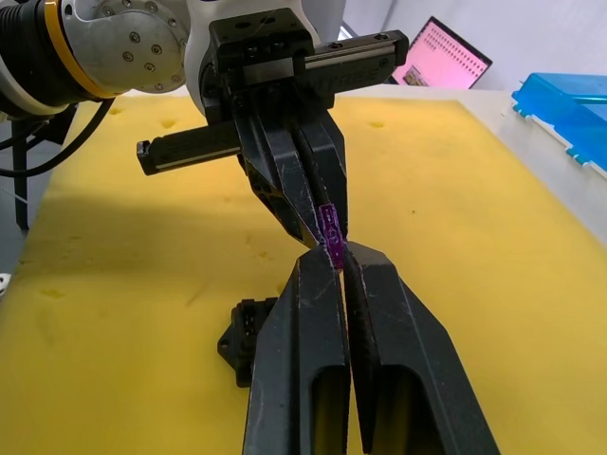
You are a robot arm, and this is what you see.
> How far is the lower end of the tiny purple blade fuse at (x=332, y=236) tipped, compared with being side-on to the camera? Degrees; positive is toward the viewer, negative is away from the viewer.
51
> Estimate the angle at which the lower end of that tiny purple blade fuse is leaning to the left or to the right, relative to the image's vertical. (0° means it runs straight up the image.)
12° to the right
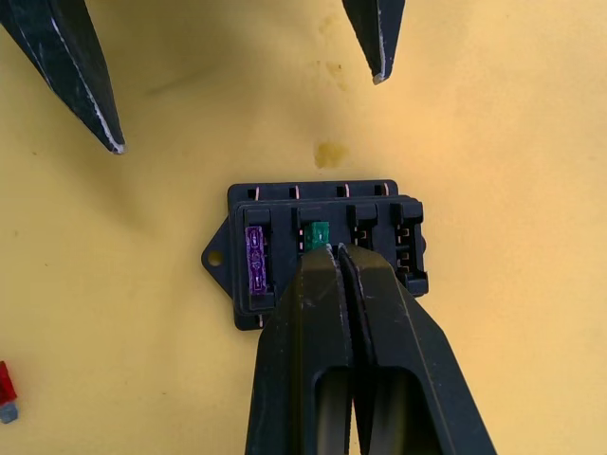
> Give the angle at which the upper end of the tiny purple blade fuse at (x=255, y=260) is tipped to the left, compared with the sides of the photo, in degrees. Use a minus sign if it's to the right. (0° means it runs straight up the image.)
6
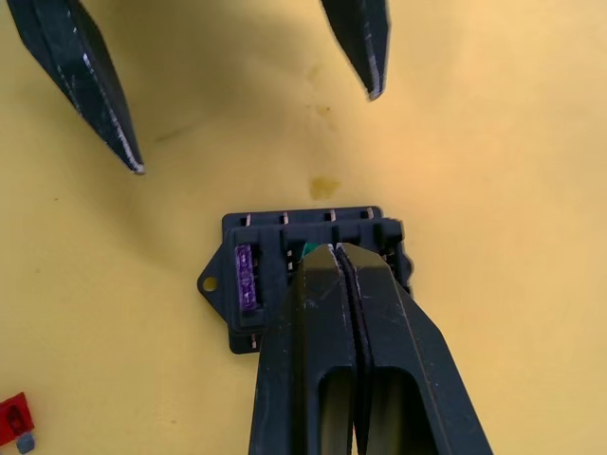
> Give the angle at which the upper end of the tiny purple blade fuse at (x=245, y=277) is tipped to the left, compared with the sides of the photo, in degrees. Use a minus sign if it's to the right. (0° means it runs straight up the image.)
5
